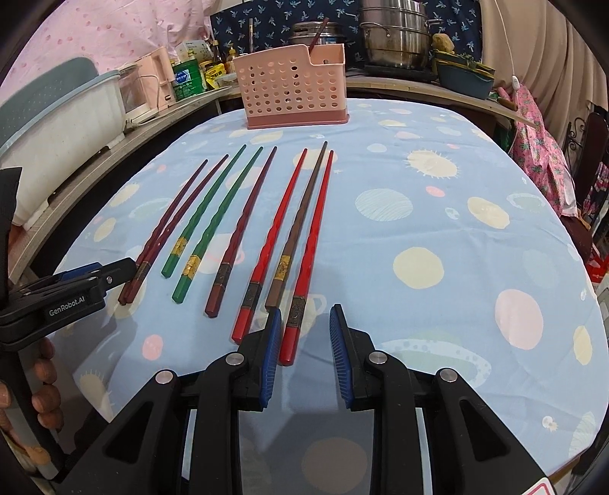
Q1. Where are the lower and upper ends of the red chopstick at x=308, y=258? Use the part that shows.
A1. x=284, y=365 and x=332, y=150

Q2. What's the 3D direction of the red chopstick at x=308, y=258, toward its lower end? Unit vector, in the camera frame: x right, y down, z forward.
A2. x=-0.18, y=0.73, z=-0.66

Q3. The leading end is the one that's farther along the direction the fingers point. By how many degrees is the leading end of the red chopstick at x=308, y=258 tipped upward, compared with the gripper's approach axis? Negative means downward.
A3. 35

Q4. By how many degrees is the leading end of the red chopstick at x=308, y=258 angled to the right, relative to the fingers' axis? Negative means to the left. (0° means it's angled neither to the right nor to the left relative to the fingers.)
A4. 12

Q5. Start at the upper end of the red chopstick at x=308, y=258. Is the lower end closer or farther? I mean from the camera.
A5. Closer

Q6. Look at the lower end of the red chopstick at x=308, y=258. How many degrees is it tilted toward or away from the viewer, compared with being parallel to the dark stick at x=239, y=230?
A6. 1° away from the viewer

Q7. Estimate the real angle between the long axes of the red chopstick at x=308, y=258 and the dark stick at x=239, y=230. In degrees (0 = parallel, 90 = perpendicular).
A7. 6°

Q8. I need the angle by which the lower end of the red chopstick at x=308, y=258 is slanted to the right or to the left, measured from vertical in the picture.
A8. 12° to the left

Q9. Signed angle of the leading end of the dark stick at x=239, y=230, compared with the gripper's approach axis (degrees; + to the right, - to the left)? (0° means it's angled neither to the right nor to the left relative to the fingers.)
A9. 5

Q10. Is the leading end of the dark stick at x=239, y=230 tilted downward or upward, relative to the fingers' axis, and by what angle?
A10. 34° upward

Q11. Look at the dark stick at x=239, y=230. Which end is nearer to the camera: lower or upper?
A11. The lower end

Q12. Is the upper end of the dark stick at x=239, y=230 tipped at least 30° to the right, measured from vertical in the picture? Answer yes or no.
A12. No

